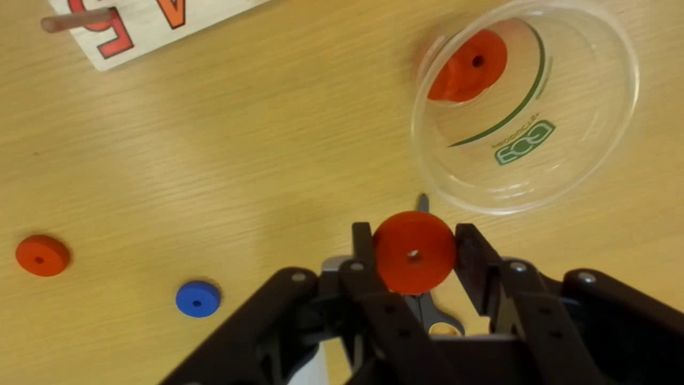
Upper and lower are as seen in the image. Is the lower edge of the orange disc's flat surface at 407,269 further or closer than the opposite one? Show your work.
Normal (right, down, forward): [0.08, 0.27, -0.96]
Result: further
